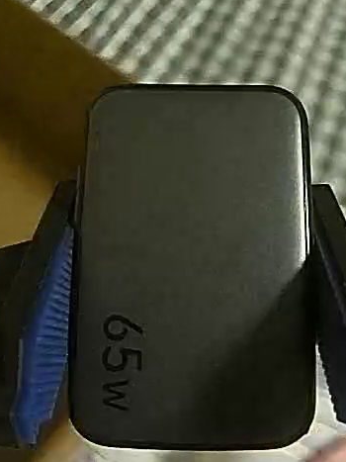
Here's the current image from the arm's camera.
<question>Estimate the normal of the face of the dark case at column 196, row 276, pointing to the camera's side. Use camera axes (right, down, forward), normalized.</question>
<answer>[-0.09, -0.09, -0.99]</answer>
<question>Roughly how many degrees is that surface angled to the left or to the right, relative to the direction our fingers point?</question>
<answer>Left by 4°.</answer>
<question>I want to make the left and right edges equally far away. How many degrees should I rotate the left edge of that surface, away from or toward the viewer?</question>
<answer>Turn it toward the viewer by 3°.</answer>
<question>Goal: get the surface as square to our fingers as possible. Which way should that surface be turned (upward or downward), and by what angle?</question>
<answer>Turn it down by 38°.</answer>
